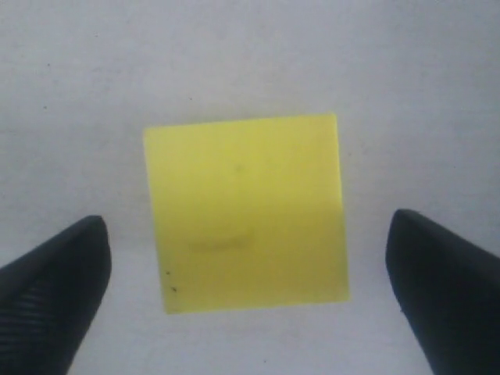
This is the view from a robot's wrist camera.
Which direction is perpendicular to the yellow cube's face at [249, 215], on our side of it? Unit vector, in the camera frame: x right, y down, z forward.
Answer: x=-0.03, y=0.11, z=-0.99
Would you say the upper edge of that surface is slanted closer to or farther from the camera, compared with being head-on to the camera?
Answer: closer
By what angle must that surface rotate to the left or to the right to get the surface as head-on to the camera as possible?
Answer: turn it right by 2°
